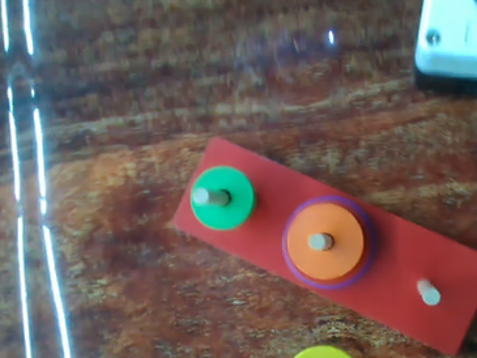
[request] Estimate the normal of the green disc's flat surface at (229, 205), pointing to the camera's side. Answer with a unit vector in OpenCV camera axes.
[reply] (-0.15, -0.20, -0.97)
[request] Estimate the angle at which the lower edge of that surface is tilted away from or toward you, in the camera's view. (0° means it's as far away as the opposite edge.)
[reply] Toward by 9 degrees.
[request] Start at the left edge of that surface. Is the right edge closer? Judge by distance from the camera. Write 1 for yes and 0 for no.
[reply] 1
